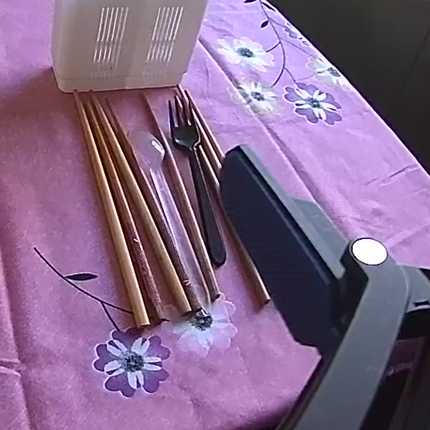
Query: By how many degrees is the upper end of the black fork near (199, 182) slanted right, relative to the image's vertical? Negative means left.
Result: -15
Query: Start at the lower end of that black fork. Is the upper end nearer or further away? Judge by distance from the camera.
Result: further away
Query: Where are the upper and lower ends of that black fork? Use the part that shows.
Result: (175, 98) and (219, 266)
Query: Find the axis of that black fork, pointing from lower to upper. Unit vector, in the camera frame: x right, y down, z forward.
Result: [-0.24, -0.82, 0.52]
